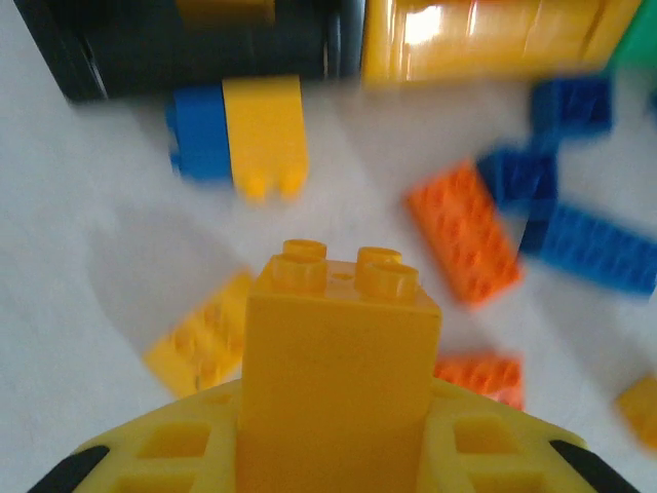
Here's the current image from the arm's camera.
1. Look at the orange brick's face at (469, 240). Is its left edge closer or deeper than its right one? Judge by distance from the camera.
Closer.
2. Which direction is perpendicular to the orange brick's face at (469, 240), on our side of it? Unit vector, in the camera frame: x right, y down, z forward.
x=0.11, y=-0.07, z=-0.99
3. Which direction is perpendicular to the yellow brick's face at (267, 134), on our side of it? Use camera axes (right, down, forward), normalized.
x=0.14, y=-0.03, z=-0.99
